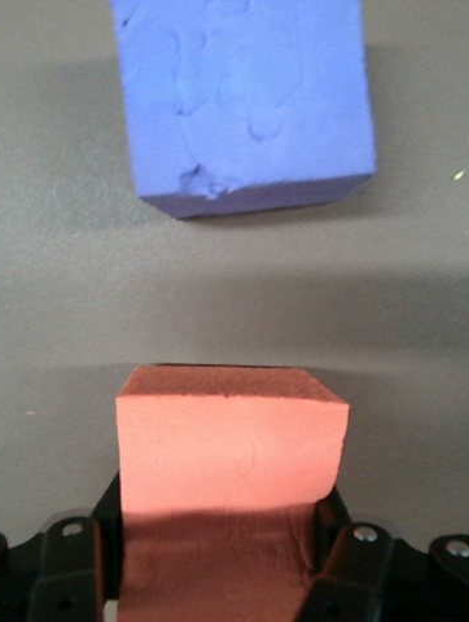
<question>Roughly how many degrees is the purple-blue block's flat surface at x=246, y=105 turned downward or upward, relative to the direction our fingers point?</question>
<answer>1° down</answer>
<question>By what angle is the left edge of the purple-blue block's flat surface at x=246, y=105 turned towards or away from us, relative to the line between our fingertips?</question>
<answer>1° towards</answer>
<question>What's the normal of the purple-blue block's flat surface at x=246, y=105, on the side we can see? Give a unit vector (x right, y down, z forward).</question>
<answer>(-0.03, 0.10, -0.99)</answer>
